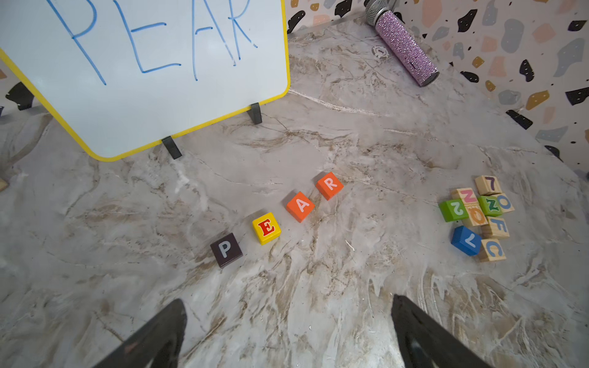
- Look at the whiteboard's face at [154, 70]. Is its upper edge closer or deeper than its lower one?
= Closer
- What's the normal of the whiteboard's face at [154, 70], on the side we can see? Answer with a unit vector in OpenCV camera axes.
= x=0.55, y=0.55, z=-0.63
